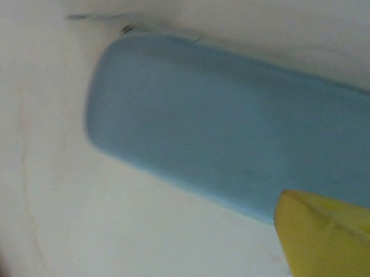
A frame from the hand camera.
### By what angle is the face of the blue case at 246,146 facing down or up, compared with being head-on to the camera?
11° down

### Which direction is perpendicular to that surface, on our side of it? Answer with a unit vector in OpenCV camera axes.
[-0.15, 0.18, -0.97]

